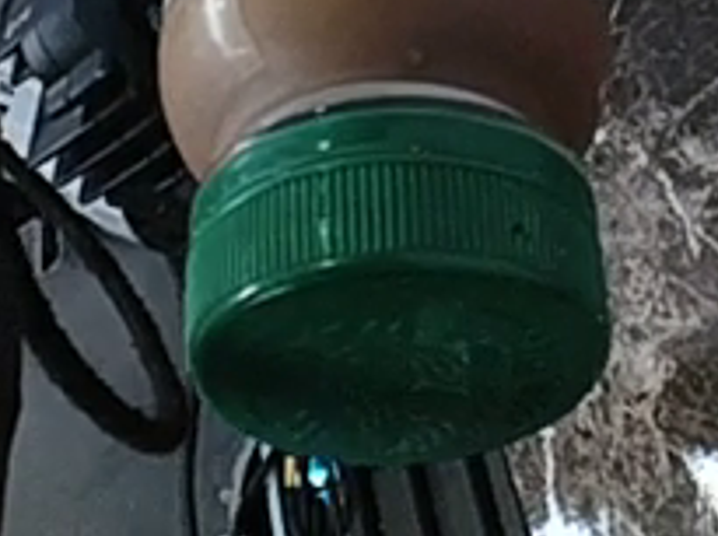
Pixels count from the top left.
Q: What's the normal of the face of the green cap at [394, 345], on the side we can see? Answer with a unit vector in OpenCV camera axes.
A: x=-0.02, y=0.76, z=-0.65
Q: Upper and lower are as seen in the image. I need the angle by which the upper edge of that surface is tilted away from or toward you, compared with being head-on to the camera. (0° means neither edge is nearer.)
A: 53 degrees toward me
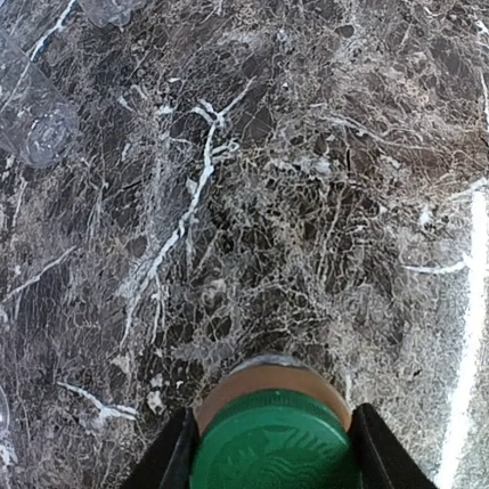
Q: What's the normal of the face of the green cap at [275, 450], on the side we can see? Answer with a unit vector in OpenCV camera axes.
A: x=-0.06, y=-0.19, z=-0.98
